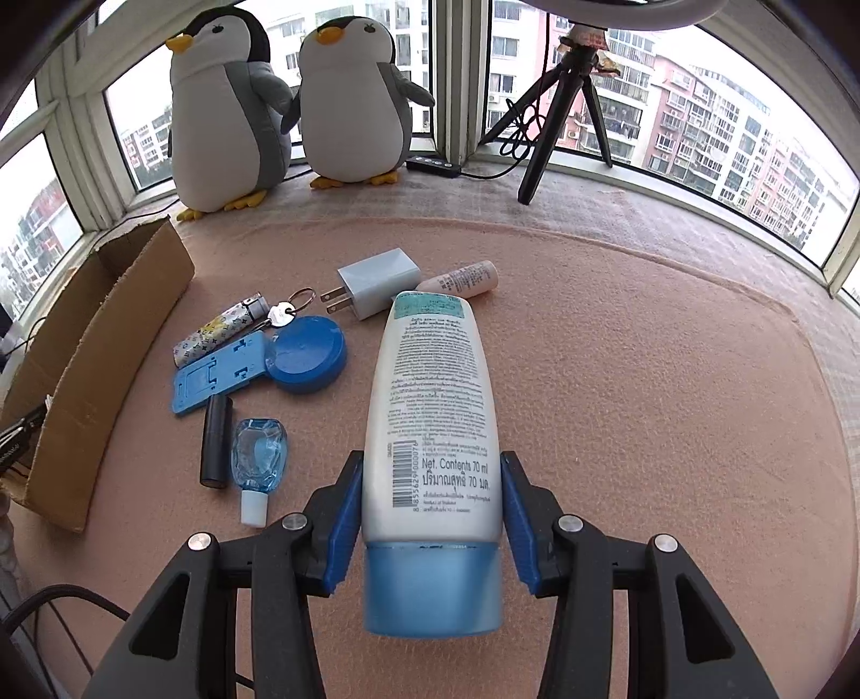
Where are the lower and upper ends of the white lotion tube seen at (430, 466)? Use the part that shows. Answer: (431, 638) and (429, 290)
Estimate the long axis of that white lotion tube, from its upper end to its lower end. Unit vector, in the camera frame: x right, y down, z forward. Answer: [0.00, 0.79, -0.62]
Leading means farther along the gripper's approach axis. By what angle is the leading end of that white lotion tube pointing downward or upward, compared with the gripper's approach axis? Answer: up by 41 degrees
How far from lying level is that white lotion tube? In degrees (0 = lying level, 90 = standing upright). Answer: 1 degree
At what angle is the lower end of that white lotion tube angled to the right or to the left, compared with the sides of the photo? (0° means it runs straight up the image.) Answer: 0 degrees
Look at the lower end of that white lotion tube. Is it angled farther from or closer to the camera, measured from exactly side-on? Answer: closer
